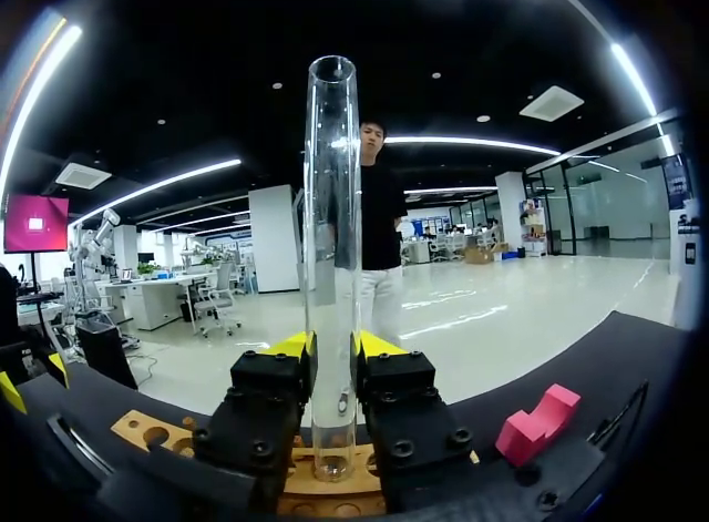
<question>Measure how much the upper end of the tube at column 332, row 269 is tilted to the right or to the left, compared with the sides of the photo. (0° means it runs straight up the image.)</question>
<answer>0 degrees</answer>
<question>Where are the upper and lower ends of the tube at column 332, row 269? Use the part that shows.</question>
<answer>column 334, row 55 and column 334, row 480</answer>
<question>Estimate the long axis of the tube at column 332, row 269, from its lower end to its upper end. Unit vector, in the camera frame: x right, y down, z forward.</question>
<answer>(0.00, -1.00, -0.07)</answer>
